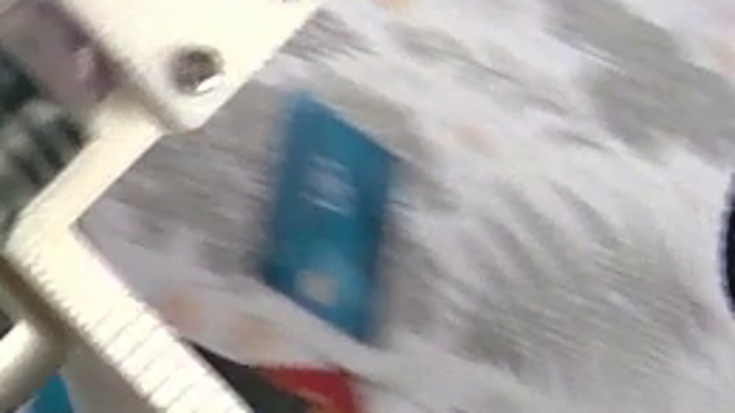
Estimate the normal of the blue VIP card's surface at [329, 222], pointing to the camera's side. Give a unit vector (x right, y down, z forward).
[0.69, -0.43, -0.58]
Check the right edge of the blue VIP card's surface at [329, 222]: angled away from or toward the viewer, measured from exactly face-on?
away
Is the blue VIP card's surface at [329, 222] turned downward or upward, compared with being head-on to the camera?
up
